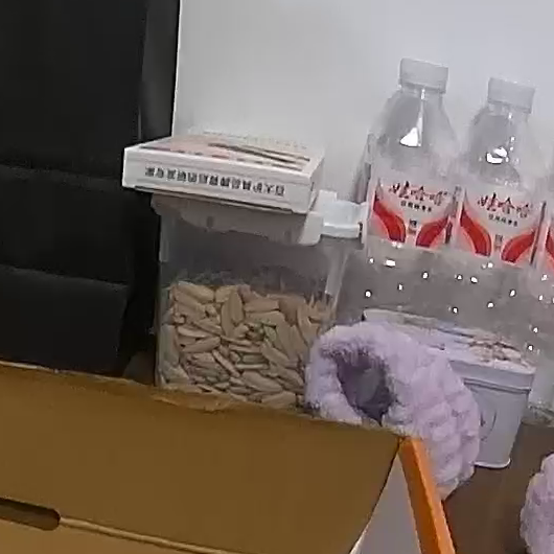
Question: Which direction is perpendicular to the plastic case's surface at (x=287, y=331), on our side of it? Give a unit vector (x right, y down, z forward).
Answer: [-0.13, 0.21, -0.97]

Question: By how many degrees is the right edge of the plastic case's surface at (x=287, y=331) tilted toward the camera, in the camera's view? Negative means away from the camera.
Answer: 7

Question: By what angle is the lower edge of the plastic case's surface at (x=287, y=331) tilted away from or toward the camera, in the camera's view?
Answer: 16 degrees away

